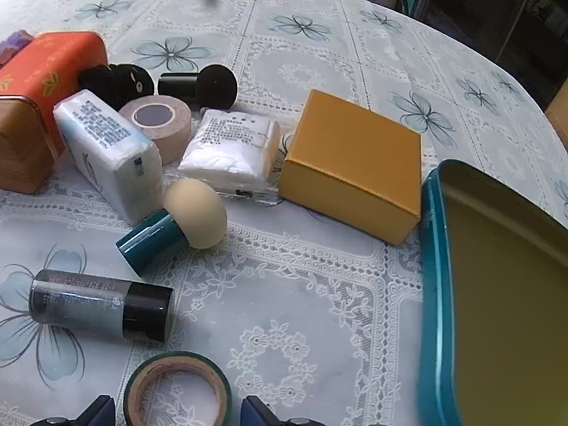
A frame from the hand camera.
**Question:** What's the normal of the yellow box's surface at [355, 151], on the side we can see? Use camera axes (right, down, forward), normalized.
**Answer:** [0.20, -0.57, -0.80]

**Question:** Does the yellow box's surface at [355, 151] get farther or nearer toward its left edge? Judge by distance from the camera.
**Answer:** Nearer.

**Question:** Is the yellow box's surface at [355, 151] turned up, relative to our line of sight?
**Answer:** Yep.

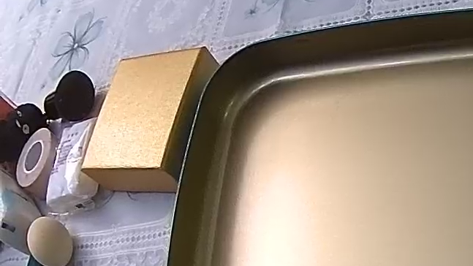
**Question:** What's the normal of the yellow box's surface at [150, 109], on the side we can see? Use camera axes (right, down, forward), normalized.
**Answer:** [-0.50, -0.47, -0.73]

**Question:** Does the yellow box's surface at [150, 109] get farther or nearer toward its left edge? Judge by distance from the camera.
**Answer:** Farther.

